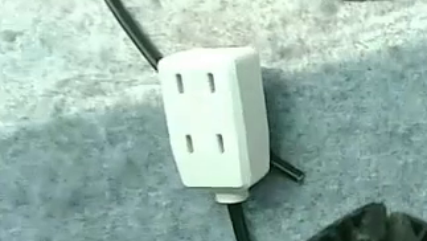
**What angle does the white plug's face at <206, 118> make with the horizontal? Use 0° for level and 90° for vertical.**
12°.

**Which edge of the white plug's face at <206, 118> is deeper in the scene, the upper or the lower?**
Lower.

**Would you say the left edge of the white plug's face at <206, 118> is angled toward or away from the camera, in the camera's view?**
Away.

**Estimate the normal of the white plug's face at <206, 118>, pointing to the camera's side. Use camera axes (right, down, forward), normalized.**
(-0.46, 0.19, -0.86)

